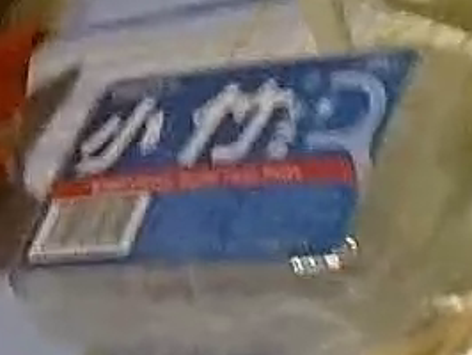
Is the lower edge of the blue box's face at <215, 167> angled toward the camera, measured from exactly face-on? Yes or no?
Yes

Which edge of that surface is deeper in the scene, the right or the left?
Left

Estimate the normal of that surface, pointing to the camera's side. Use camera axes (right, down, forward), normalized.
[-0.46, -0.62, -0.63]

